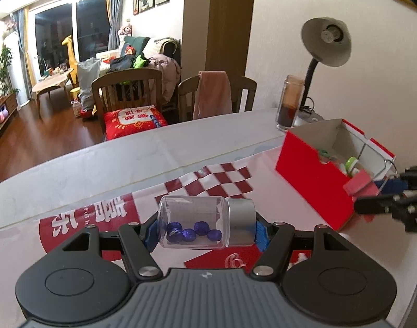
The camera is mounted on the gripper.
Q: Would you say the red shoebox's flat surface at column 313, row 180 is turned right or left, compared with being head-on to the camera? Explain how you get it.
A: Normal (right, down, forward): x=-0.89, y=0.26, z=-0.37
Result: left
